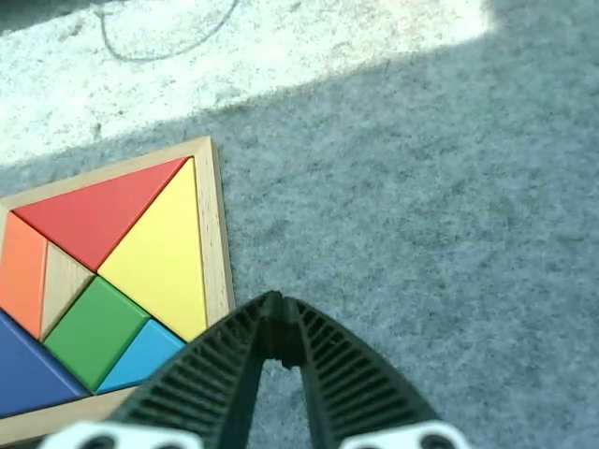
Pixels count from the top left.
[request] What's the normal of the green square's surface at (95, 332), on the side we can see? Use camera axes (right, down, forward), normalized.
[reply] x=-0.24, y=-0.40, z=-0.89
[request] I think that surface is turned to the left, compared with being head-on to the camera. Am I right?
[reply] yes
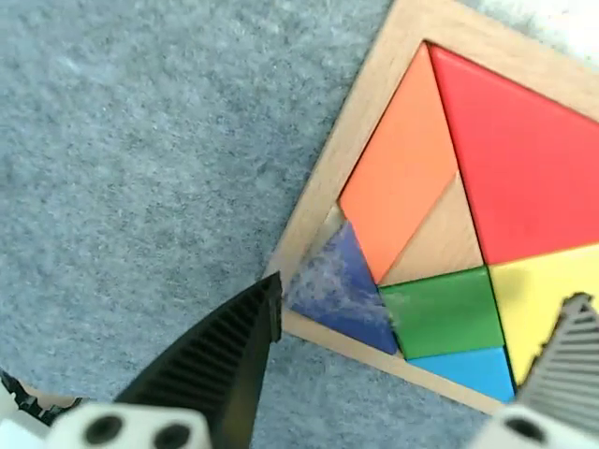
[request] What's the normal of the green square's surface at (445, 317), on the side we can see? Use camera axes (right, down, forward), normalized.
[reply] x=-0.15, y=0.51, z=-0.84
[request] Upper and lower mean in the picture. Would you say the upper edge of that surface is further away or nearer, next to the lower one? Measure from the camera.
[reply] nearer
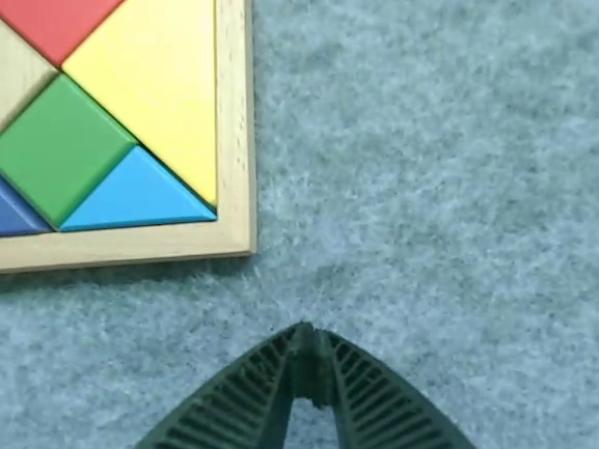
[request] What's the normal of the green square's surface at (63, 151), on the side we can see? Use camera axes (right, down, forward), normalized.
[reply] x=-0.19, y=-0.17, z=-0.97
